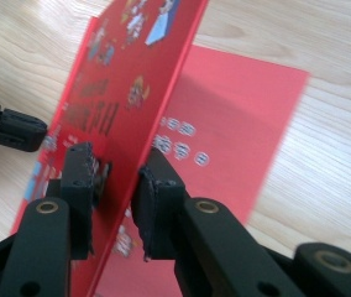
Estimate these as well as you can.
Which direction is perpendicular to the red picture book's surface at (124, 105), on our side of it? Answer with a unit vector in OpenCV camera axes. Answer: [-0.74, -0.31, -0.59]
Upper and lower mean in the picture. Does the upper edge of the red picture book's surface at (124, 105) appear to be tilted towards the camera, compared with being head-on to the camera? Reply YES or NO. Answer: NO
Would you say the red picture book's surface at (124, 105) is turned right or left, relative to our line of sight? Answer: left
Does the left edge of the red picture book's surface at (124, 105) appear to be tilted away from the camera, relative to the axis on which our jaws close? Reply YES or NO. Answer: YES
